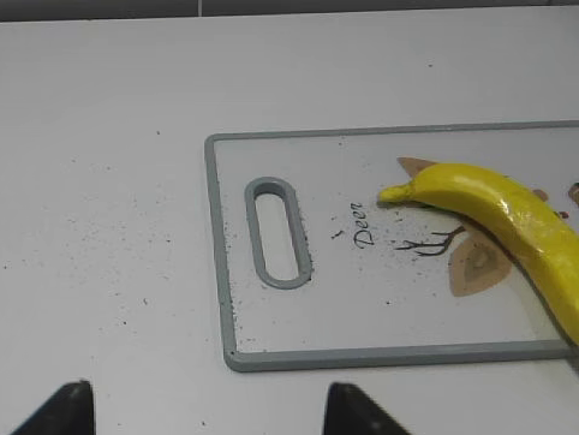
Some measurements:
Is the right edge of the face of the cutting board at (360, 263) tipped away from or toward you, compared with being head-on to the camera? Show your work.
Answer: Normal (right, down, forward): (0.11, -0.69, -0.72)
Result: Away.
